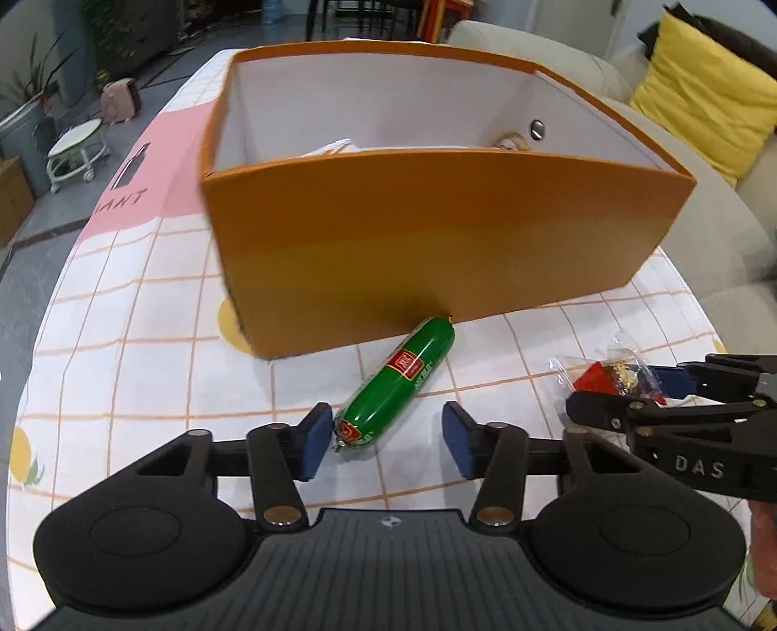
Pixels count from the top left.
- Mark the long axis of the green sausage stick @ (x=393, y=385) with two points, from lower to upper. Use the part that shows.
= (x=336, y=449) and (x=449, y=319)
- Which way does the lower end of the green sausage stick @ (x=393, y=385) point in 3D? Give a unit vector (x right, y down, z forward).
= x=-0.58, y=0.56, z=-0.59
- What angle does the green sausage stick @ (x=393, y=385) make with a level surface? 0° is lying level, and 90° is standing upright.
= 5 degrees
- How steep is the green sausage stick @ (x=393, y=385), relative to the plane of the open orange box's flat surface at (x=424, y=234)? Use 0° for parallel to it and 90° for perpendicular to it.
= 37 degrees
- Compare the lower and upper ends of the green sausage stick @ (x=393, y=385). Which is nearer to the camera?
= Lower
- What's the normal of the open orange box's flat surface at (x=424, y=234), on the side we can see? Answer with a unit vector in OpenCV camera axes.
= x=0.29, y=0.78, z=-0.55
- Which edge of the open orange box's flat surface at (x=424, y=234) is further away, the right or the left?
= Right
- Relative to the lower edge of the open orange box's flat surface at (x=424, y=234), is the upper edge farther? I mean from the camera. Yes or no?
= No
